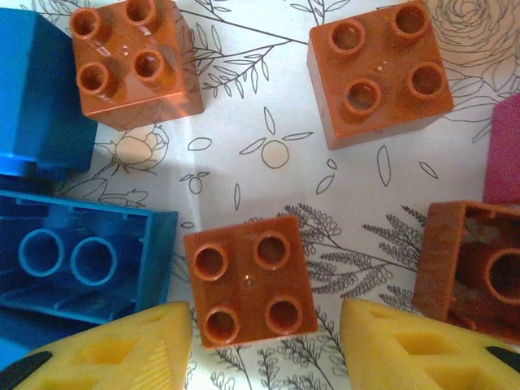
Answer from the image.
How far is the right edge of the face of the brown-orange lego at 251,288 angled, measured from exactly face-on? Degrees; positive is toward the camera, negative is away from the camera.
7

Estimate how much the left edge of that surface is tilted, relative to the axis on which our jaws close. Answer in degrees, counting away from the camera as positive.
5

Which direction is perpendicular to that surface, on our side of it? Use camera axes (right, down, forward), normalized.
[-0.10, -0.08, -0.99]

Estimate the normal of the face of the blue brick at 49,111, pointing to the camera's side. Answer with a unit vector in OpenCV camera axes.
[0.99, 0.10, -0.13]

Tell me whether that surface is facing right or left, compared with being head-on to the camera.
right

